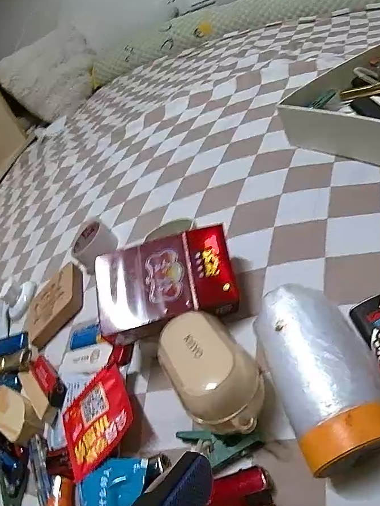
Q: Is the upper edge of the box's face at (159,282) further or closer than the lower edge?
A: further
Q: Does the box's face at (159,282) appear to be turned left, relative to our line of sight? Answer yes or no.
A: yes
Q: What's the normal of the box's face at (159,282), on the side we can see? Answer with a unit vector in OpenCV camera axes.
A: (-0.14, -0.49, -0.86)
